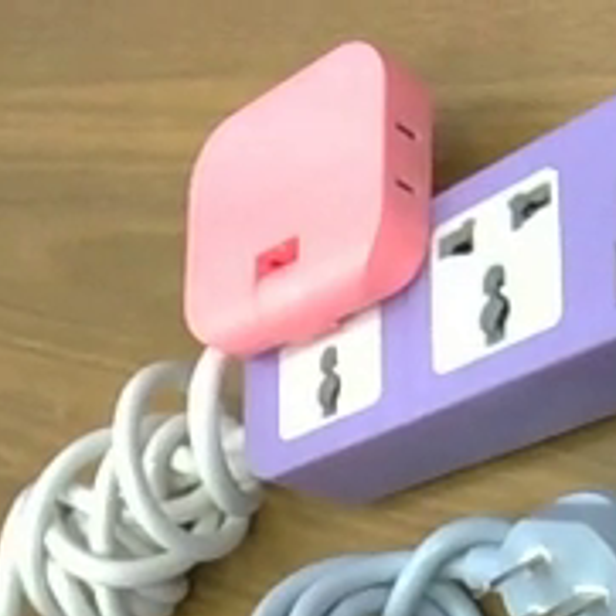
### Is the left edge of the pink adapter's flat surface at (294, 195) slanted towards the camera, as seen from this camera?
no

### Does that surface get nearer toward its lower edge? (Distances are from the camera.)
yes

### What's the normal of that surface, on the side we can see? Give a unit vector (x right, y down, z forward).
(-0.70, -0.26, -0.67)

